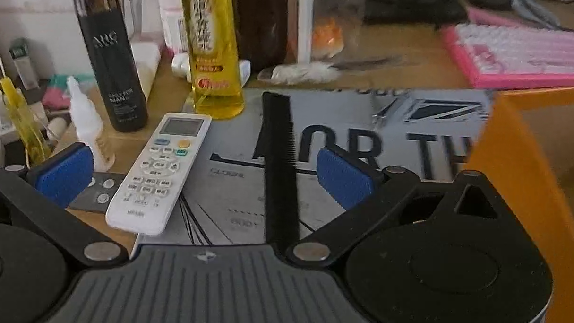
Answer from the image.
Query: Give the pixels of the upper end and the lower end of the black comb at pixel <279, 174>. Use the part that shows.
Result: <274, 91> and <282, 257>
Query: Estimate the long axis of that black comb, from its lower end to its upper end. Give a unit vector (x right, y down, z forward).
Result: x=-0.07, y=-0.76, z=0.65
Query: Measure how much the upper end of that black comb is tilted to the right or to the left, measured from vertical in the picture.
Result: 3 degrees left
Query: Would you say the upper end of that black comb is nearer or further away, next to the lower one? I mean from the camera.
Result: Further away
